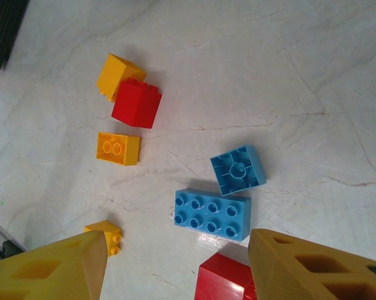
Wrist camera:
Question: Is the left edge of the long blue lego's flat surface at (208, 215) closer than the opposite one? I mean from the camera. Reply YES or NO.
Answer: NO

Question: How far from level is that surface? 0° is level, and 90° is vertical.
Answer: 1 degree

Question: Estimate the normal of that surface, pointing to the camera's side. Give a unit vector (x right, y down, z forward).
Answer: x=-0.52, y=-0.02, z=-0.86

